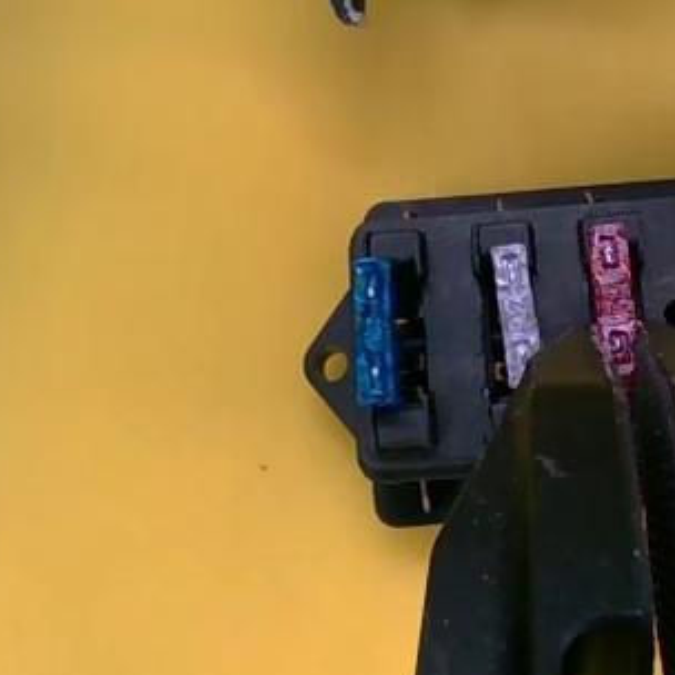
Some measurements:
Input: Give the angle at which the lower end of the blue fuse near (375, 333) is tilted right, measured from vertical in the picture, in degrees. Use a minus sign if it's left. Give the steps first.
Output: Ends: lower (380, 408); upper (371, 258)
Result: 4
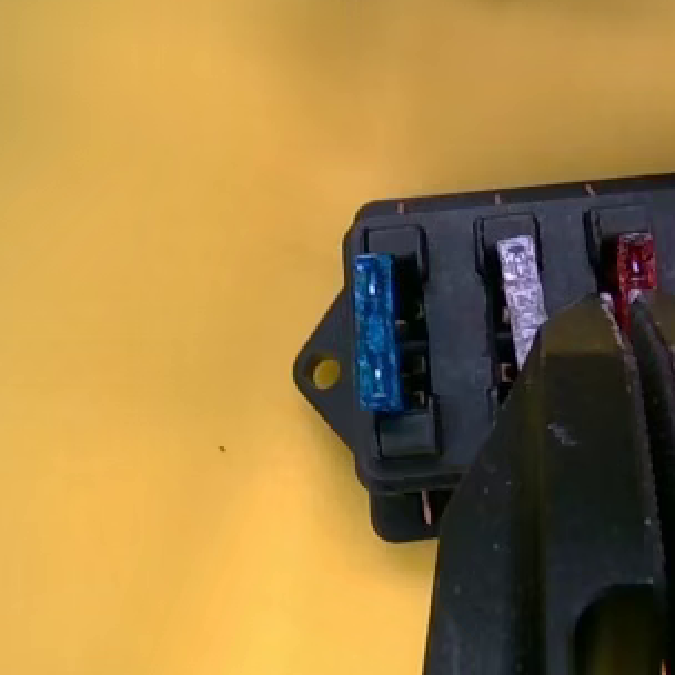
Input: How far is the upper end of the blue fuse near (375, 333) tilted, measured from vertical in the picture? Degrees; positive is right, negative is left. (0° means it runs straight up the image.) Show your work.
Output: Ends: upper (370, 254); lower (380, 414)
Result: -4
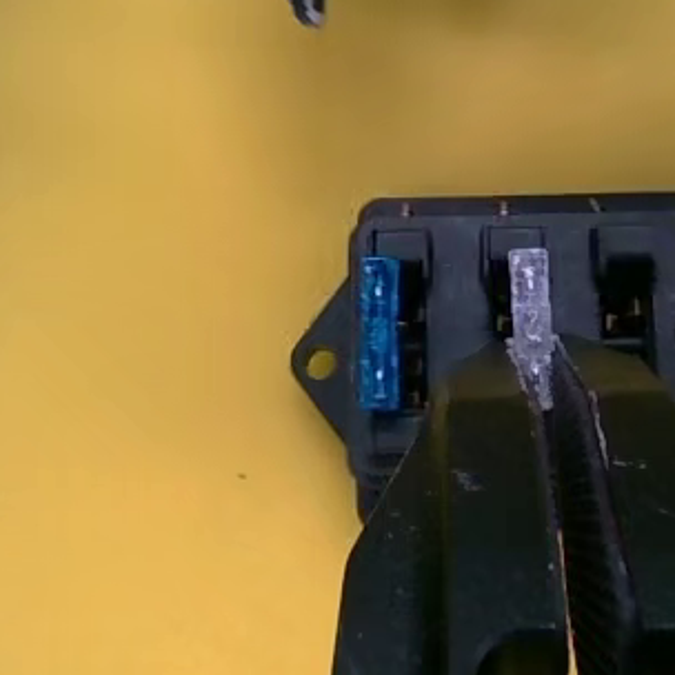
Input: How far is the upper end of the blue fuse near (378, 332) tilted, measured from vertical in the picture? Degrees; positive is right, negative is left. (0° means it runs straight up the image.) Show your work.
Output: Ends: upper (380, 256); lower (376, 409)
Result: 1
